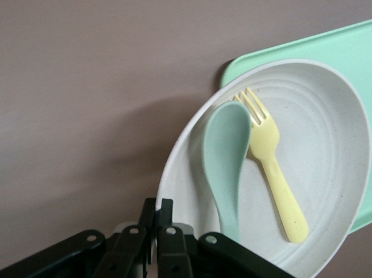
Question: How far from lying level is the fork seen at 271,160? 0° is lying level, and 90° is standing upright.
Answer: 6°

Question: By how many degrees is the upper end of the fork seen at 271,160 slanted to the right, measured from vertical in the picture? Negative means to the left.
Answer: -17

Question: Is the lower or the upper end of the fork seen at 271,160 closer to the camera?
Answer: the upper end

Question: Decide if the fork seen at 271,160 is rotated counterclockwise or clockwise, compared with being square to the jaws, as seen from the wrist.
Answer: counterclockwise

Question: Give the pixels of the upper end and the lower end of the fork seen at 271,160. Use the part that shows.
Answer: 249,87 and 297,242

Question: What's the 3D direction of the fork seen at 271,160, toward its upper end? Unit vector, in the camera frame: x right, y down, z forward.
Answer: [-0.37, -0.87, -0.34]

